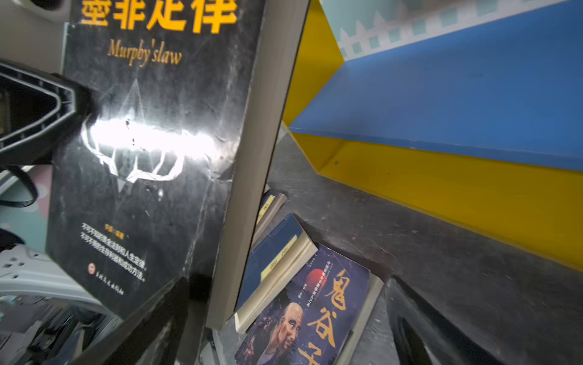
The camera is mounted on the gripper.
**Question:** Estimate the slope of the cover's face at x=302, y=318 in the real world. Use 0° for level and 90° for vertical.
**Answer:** 7°

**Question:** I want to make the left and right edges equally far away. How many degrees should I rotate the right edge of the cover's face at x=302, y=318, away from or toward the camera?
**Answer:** turn it 36° away from the camera

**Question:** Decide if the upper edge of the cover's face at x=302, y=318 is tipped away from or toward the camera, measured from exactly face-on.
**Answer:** away

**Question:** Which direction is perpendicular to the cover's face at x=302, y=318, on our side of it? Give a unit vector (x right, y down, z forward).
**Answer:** x=-0.60, y=-0.63, z=-0.49

